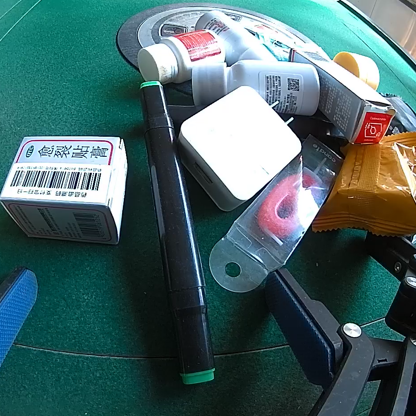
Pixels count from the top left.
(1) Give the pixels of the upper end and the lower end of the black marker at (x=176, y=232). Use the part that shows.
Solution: (x=147, y=81) and (x=200, y=382)
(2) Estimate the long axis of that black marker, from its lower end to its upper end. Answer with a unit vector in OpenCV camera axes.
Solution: x=-0.21, y=-0.91, z=0.35
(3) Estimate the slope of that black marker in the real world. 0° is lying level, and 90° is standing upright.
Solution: 7°
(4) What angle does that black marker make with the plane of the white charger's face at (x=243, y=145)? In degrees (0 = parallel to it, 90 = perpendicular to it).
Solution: 10°
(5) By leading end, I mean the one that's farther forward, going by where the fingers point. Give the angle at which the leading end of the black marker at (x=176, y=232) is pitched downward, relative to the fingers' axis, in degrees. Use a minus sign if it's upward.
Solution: -50
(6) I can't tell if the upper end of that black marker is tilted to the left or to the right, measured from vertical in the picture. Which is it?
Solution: Left
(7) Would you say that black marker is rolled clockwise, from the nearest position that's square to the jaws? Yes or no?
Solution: No
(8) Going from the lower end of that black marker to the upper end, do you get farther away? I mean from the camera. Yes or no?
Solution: Yes
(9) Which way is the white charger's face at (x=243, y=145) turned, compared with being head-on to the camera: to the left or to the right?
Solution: Right
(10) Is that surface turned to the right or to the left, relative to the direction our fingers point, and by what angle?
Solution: Right by 3°
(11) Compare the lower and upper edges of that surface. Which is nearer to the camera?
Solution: Lower
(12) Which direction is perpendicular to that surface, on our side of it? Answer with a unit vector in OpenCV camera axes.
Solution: x=0.26, y=-0.22, z=-0.94
